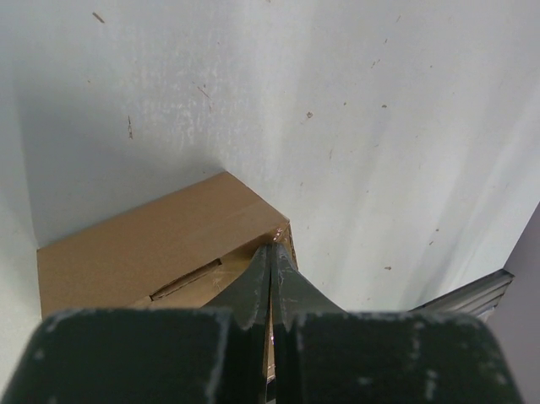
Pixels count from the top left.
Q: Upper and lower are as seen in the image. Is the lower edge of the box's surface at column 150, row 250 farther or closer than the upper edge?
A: closer
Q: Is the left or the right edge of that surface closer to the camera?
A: the right edge
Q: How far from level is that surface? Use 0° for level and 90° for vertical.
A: 89 degrees
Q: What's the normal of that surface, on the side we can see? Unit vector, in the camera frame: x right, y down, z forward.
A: x=-0.12, y=-0.81, z=-0.58
